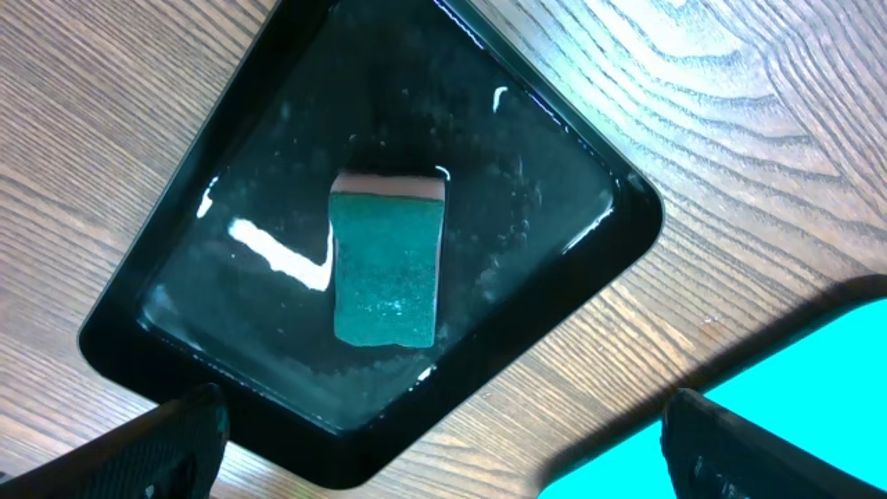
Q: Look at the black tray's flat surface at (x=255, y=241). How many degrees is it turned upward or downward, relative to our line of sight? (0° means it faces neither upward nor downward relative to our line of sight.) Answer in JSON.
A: {"direction": "down", "degrees": 28}
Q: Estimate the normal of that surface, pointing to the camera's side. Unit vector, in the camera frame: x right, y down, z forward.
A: (-0.01, 0.46, -0.89)
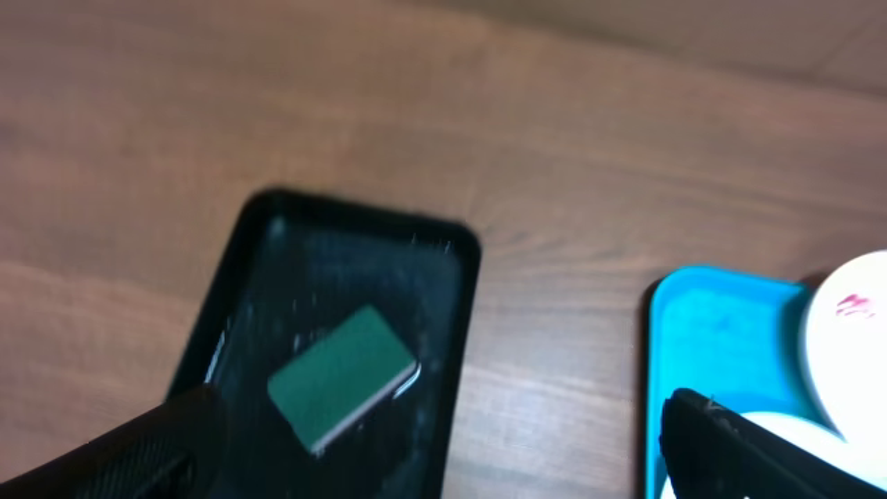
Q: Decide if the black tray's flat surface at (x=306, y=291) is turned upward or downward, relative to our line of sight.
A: up
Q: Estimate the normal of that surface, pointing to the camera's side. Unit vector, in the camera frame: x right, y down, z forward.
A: (0.08, -0.38, -0.92)
